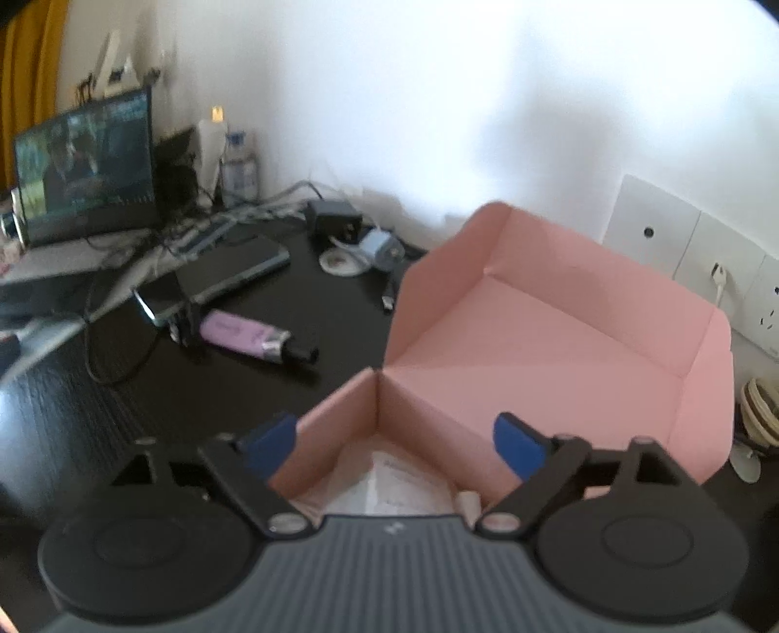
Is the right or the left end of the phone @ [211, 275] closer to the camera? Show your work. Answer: Ends: left [140, 310]; right [285, 243]
Axis, right to left (right, down, forward): [-0.62, 0.42, -0.66]
Result: Left.
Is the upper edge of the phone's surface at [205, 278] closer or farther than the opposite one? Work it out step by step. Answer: Normal (right, down, forward): [0.09, -0.79, -0.60]
Result: Farther.
